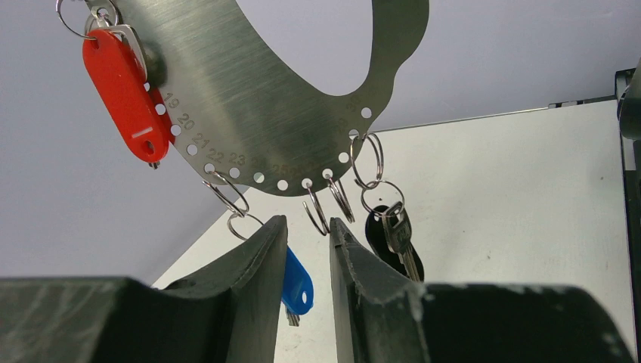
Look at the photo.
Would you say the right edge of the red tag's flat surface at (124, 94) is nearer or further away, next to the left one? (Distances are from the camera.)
Nearer.
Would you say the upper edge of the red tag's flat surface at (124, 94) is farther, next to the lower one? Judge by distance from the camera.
Nope.
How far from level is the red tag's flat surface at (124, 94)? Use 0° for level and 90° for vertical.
82 degrees.
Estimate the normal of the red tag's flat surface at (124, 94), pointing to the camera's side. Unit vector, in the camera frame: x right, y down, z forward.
[-0.07, 0.39, -0.92]
